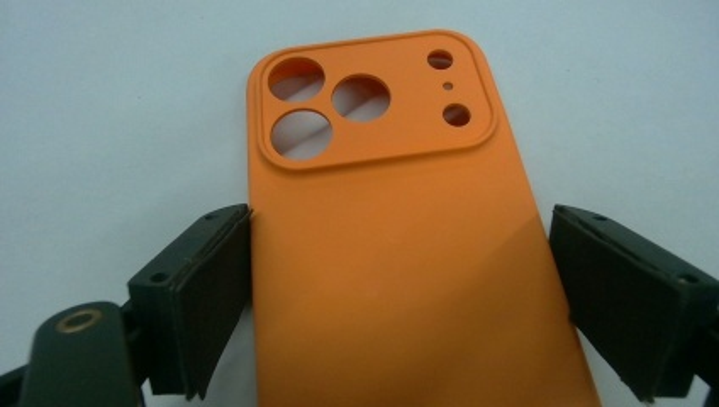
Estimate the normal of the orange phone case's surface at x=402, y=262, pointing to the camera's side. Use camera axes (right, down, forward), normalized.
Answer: (-0.02, -0.25, -0.97)
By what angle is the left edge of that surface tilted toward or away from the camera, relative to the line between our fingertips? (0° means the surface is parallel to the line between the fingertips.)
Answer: Away from the camera by 1 degree.
